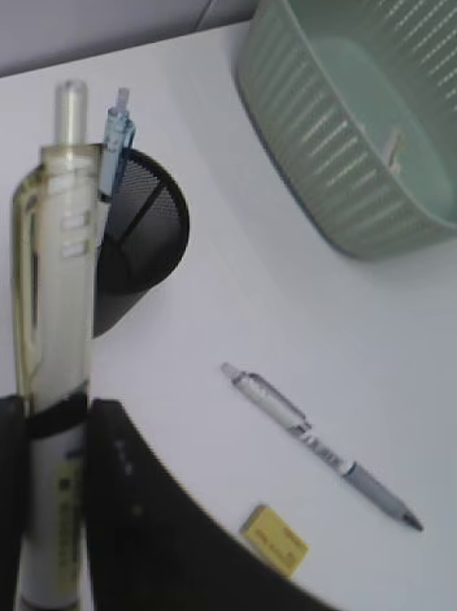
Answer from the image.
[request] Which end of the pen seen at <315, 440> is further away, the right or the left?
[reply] the right end
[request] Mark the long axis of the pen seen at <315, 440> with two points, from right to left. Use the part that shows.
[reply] <420, 532> and <225, 361>
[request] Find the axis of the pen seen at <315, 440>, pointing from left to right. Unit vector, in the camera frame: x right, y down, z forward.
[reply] x=0.74, y=0.66, z=0.13
